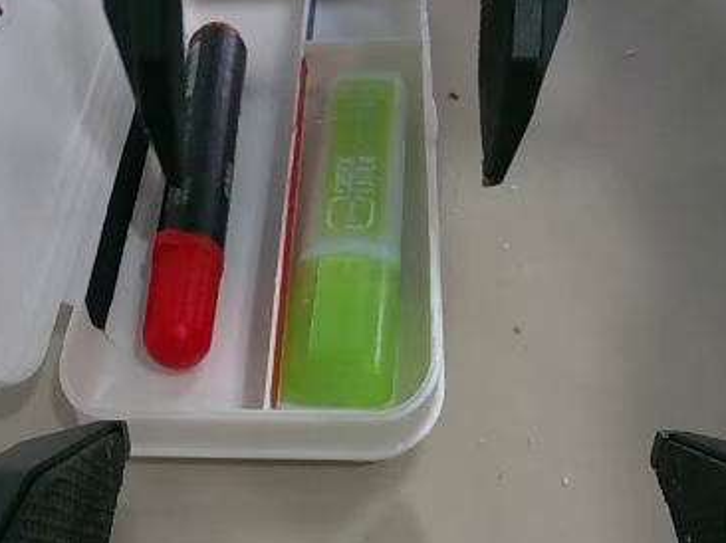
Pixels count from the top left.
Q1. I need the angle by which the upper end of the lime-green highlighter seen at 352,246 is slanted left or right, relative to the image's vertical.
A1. 7 degrees right.

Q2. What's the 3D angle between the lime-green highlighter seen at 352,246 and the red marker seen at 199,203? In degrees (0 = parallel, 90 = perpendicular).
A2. 5 degrees.

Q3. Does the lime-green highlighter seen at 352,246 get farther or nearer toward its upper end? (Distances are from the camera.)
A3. Farther.

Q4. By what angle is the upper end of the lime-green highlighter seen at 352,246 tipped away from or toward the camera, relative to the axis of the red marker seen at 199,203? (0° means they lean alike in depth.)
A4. 4 degrees away from the camera.

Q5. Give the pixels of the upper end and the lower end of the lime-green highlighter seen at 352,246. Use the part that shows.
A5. 372,70 and 333,410

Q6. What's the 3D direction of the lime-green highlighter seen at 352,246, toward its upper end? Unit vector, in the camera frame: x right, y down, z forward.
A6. [0.08, -0.75, 0.66]

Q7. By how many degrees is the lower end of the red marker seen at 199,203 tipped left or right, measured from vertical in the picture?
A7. 9 degrees left.

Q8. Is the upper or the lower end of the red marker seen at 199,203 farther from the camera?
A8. The upper end.

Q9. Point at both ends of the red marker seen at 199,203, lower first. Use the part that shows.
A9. 174,369 and 227,24

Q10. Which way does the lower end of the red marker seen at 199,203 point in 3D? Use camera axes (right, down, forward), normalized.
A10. [-0.01, 0.80, -0.61]

